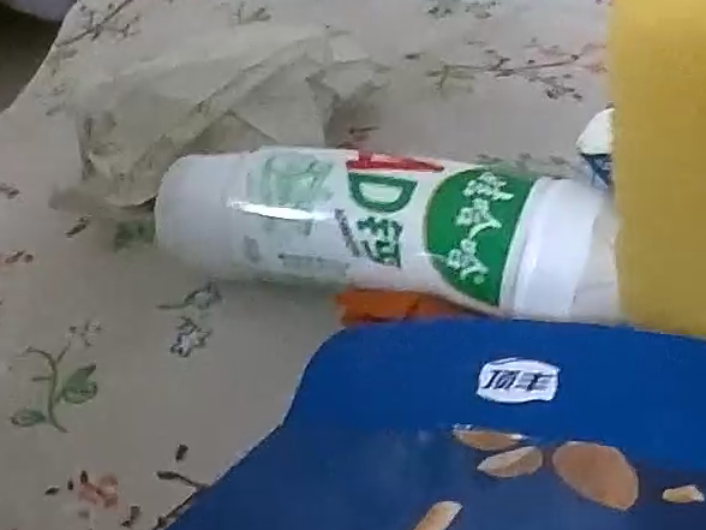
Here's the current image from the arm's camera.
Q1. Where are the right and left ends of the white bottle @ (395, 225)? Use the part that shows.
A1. (633, 271) and (154, 215)

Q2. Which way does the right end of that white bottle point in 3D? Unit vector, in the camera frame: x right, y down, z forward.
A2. x=0.93, y=0.13, z=-0.35

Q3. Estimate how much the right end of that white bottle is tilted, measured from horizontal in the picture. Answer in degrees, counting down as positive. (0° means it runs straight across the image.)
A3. 7

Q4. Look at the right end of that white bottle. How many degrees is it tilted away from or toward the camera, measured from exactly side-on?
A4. 20° toward the camera

